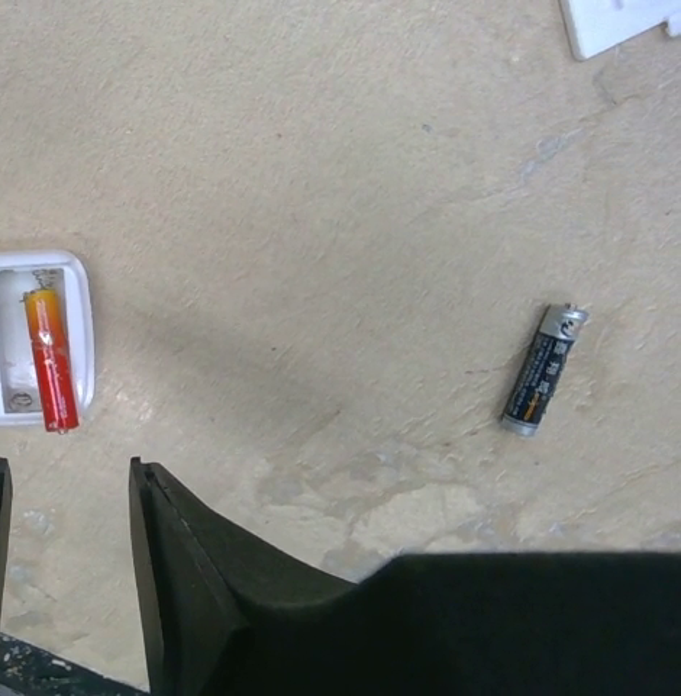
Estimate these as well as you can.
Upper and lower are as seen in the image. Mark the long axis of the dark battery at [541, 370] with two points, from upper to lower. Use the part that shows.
[570, 304] and [513, 432]

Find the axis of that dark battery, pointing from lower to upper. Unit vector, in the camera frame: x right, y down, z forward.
(0.29, -0.93, -0.21)

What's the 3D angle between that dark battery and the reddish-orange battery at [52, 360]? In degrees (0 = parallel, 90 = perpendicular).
26°.

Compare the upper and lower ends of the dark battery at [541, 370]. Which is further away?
The lower end.

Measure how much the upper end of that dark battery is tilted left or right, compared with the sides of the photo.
Right by 24°.

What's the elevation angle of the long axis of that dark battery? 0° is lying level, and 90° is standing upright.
1°.

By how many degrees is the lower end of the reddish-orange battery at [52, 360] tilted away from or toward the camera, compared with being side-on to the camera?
Away from the camera by 2°.

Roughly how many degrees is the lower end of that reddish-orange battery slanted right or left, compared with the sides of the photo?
Right by 9°.

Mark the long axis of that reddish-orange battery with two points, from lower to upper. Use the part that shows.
[63, 431] and [40, 289]

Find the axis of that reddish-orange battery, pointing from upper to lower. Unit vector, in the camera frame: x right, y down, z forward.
(0.13, 0.99, 0.08)

